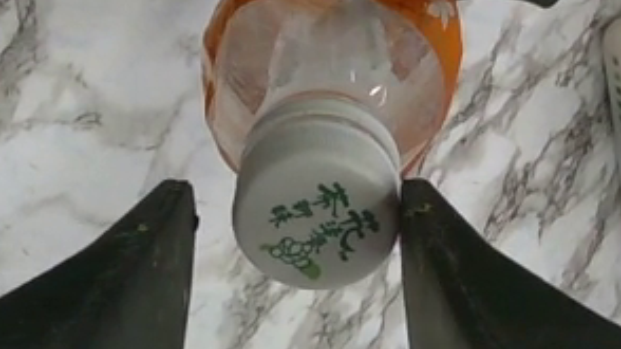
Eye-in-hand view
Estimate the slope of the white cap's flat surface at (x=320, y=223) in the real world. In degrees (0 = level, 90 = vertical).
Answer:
33 degrees
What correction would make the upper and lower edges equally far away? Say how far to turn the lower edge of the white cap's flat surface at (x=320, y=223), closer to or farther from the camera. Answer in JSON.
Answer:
{"turn": "closer", "degrees": 38}
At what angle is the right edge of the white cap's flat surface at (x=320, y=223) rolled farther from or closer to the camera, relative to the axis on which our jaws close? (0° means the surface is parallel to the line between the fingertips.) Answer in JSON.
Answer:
{"direction": "closer", "degrees": 3}
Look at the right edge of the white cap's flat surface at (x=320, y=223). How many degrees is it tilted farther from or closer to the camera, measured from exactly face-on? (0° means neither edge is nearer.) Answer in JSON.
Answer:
{"direction": "closer", "degrees": 4}
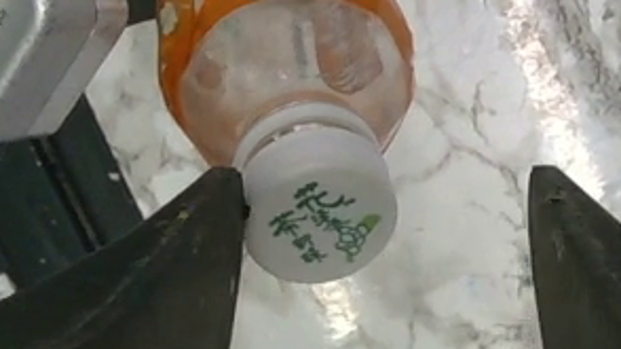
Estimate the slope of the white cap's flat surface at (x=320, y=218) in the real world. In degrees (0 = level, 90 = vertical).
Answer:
21 degrees
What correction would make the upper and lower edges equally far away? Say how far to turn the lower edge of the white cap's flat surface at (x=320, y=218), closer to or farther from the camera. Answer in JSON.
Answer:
{"turn": "closer", "degrees": 38}
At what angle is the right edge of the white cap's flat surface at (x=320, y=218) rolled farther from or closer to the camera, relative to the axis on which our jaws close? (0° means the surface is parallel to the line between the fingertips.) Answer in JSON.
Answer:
{"direction": "farther", "degrees": 18}
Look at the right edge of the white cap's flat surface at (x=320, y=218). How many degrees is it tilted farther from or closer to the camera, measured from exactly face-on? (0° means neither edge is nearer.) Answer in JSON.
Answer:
{"direction": "farther", "degrees": 15}
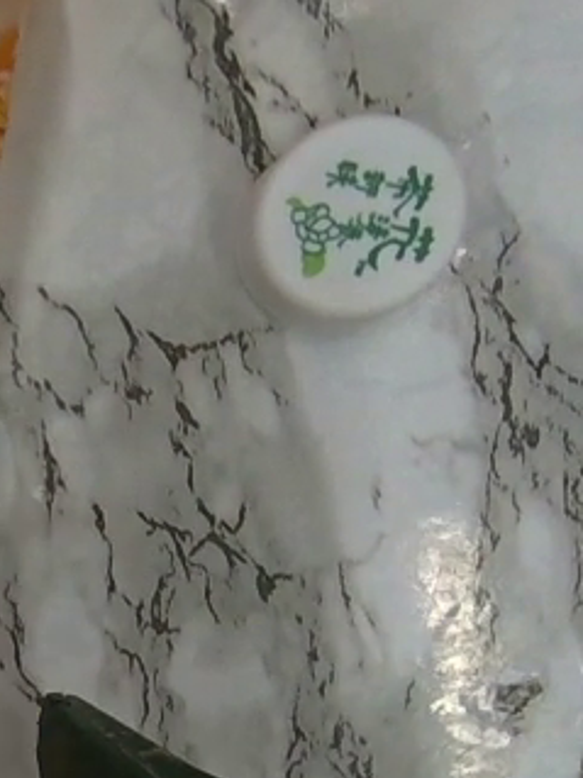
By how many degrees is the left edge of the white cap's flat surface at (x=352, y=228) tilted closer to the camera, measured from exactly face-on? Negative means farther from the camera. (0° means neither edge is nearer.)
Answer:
15
